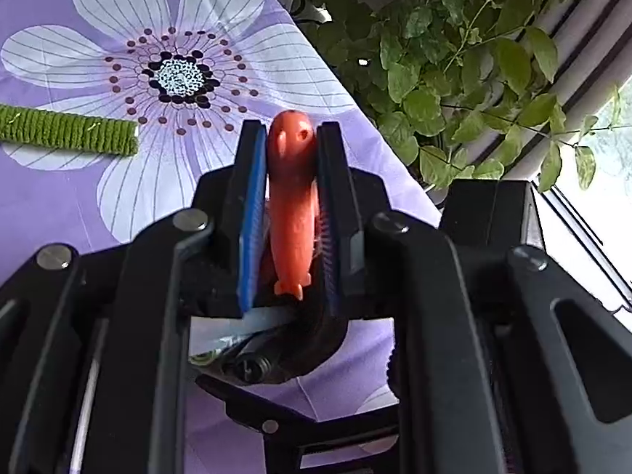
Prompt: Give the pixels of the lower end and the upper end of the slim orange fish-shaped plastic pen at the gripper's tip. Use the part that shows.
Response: x=293, y=299 and x=291, y=110

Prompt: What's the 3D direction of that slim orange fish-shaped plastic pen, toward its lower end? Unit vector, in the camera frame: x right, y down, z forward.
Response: x=0.00, y=0.88, z=0.47

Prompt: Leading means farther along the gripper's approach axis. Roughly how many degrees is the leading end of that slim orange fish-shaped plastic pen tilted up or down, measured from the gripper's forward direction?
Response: Up by 75°

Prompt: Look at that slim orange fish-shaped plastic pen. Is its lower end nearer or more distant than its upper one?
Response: More distant

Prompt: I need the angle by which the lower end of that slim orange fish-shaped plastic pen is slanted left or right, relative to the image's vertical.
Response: Right by 1°

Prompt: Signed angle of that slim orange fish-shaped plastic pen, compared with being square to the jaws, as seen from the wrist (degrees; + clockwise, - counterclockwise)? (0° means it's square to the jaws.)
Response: -1

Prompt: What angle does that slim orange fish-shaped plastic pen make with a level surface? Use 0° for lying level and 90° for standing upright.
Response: 44°

